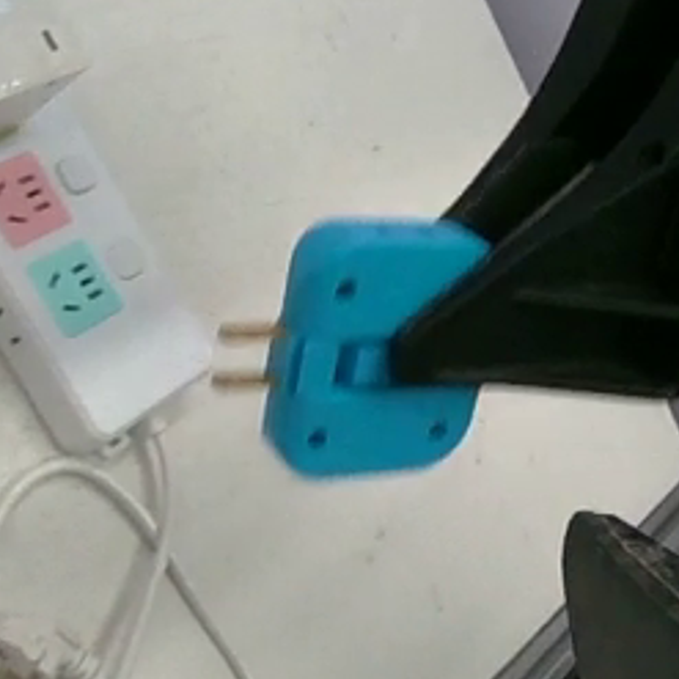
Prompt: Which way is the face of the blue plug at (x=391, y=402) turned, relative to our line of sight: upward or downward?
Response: down

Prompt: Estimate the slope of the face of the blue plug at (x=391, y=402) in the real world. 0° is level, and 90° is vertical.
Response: 44°

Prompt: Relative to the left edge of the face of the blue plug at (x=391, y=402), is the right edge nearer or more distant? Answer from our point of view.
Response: more distant

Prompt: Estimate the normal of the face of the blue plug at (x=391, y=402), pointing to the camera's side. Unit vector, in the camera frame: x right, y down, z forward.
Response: x=0.41, y=0.39, z=-0.83

